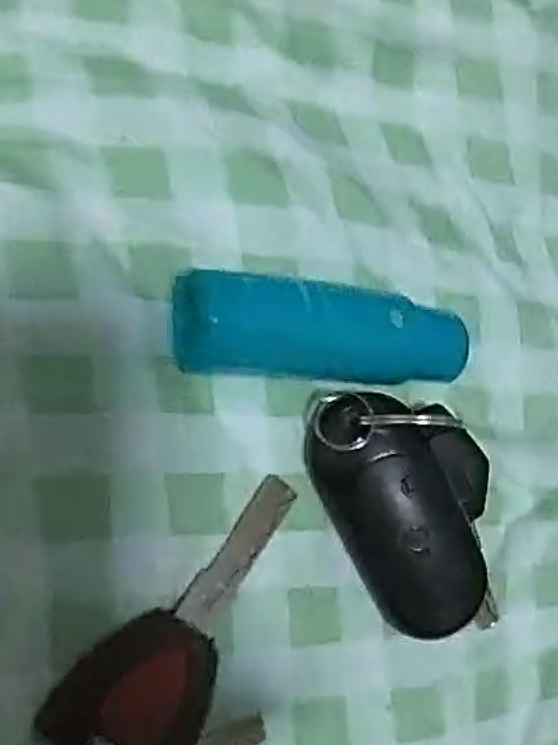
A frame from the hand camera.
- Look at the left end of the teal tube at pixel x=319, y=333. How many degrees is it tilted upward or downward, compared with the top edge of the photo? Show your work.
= Ends: left x=169, y=316; right x=469, y=359
Result: up by 8°
